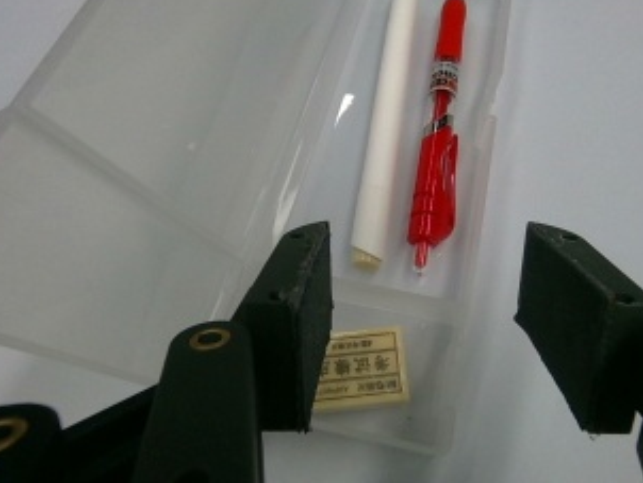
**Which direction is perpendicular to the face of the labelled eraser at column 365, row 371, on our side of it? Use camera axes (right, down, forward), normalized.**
(-0.12, -0.40, -0.91)

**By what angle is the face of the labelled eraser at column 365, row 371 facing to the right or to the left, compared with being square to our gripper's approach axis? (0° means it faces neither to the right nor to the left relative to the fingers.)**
1° right

